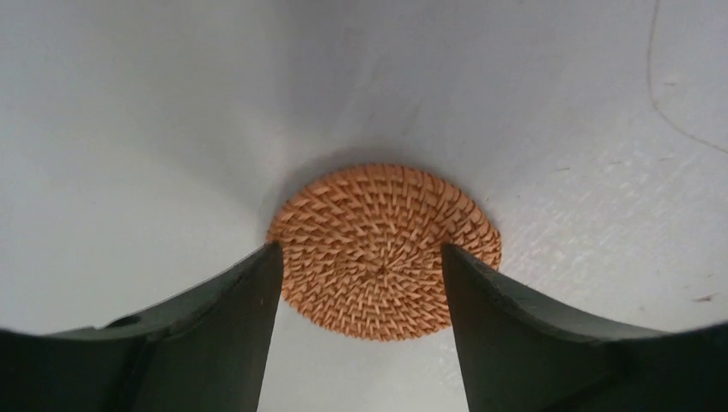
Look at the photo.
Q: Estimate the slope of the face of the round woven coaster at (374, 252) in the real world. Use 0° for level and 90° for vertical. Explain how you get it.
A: Normal (right, down, forward): x=-0.04, y=0.49, z=-0.87
Up: x=-0.05, y=0.57, z=-0.82
Result: 5 degrees
